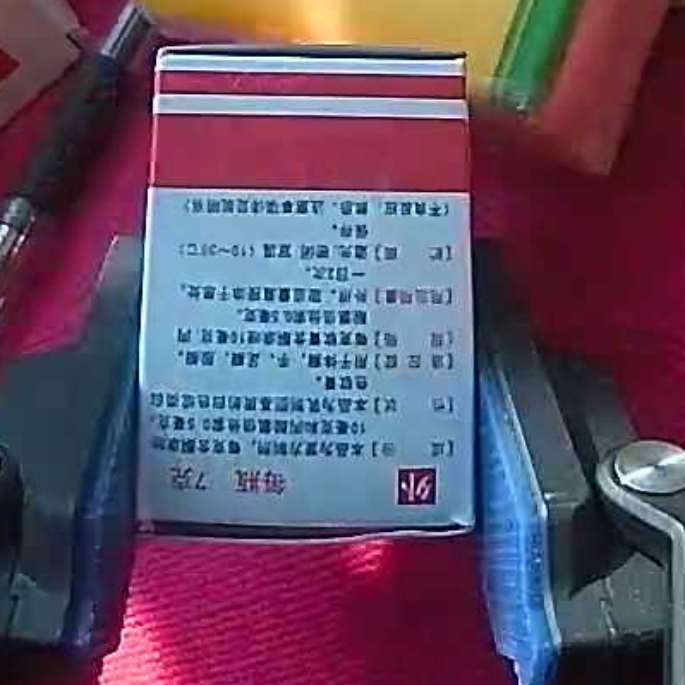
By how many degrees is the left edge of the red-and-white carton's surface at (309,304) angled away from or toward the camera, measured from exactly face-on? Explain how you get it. Normal (right, down, forward): [0.07, -0.06, -1.00]
Result: 2 degrees toward the camera
